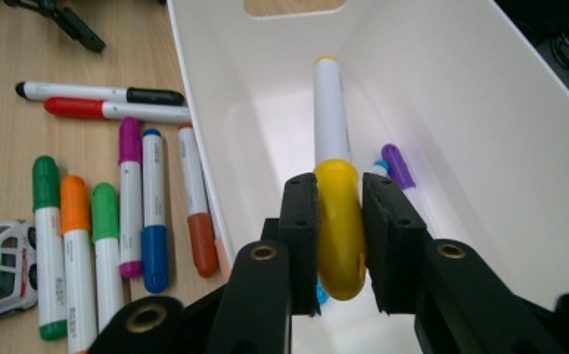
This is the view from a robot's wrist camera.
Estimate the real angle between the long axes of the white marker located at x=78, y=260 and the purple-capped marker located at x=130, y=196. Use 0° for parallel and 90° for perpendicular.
6°.
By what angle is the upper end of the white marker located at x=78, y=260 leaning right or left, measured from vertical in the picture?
3° left.
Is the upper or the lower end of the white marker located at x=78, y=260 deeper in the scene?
Upper.
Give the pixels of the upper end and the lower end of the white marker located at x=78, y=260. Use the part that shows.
x=73, y=176 and x=82, y=353
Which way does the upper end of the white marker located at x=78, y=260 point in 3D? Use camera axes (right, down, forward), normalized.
x=-0.30, y=-0.86, z=0.42
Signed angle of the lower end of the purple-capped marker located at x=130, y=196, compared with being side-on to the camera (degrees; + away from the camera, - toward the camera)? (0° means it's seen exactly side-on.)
-25
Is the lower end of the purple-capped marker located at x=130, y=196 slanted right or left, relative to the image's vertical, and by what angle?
0°.
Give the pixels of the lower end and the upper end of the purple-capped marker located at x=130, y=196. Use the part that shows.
x=131, y=277 and x=130, y=117
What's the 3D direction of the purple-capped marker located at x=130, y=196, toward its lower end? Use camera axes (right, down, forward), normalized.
x=0.19, y=0.89, z=-0.41
